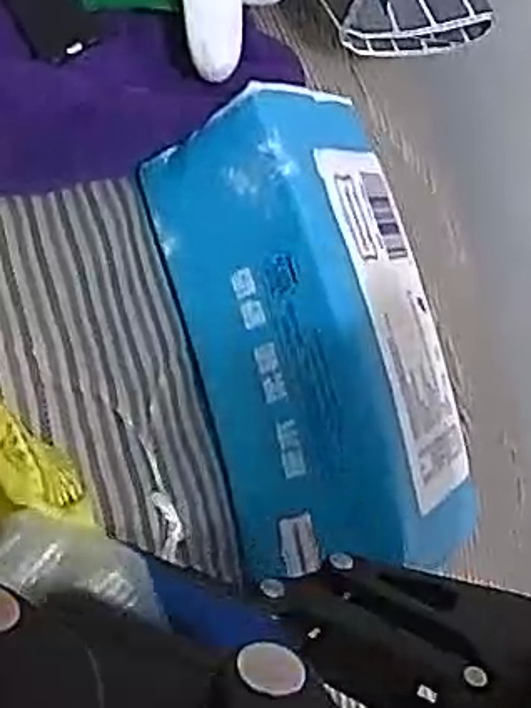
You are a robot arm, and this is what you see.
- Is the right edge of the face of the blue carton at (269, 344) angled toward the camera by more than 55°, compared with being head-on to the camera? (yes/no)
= No.
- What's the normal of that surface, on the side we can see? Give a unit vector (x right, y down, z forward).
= (-0.50, 0.14, -0.85)
